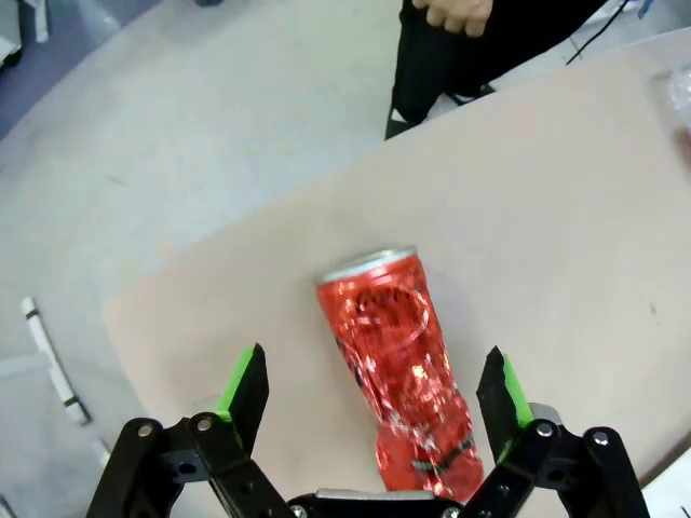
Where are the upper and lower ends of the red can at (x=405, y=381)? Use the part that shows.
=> (x=362, y=257) and (x=447, y=506)
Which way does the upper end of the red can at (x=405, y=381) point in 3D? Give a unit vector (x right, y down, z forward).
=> [-0.34, -0.94, -0.05]
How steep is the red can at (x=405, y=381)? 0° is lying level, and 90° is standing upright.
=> 3°
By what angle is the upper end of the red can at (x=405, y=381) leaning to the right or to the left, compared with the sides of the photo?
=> To the left by 19°
